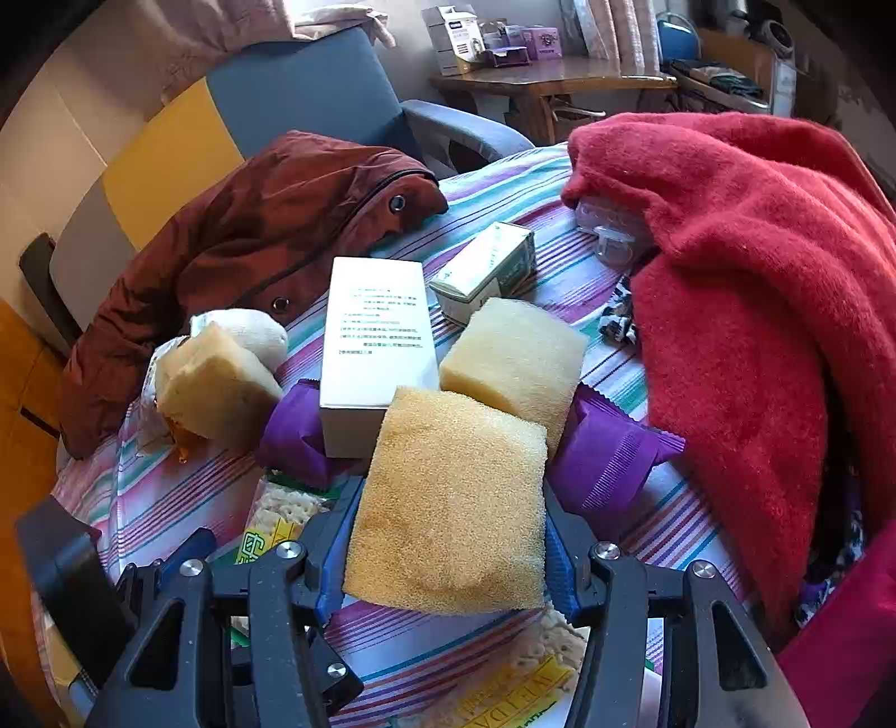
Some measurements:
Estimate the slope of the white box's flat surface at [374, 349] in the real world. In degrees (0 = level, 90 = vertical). 36 degrees
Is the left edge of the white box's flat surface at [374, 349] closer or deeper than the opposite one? Closer
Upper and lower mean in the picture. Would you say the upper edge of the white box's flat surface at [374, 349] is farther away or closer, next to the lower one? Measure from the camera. Farther away
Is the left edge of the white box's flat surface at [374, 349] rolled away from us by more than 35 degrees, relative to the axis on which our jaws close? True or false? False
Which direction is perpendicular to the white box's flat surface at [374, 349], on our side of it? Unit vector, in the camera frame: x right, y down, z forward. (0.36, -0.48, -0.80)
